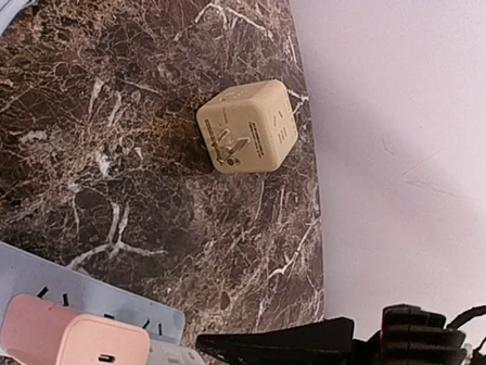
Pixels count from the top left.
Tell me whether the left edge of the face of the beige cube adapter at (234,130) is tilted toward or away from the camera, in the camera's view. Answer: away
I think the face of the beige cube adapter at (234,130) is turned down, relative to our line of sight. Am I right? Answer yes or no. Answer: yes
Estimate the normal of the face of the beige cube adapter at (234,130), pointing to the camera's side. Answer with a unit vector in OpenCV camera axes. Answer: x=-0.40, y=0.48, z=-0.78
